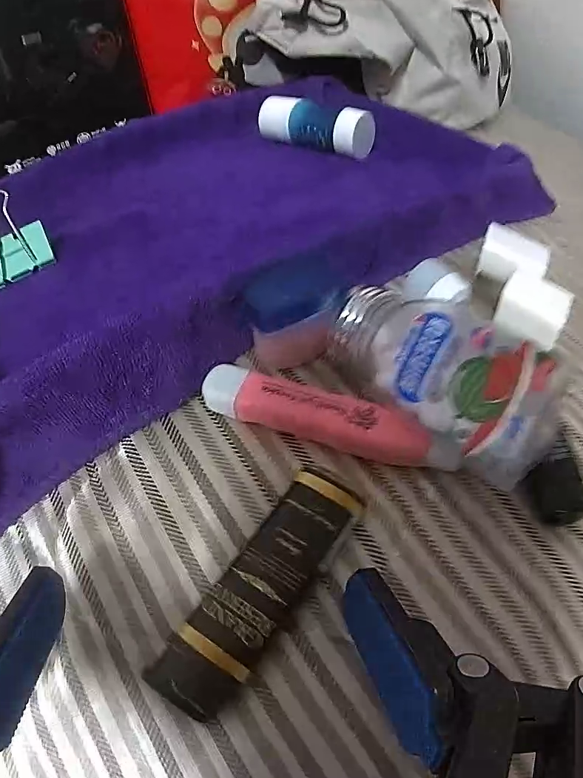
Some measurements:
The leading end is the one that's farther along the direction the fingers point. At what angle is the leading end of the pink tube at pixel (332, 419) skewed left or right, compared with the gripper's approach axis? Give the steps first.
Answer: Ends: left (204, 381); right (458, 462)
Axis, right to left (right, down, forward): [-0.94, -0.27, 0.21]
Fingers: [-0.20, -0.13, 0.97]
Result: Left by 64 deg
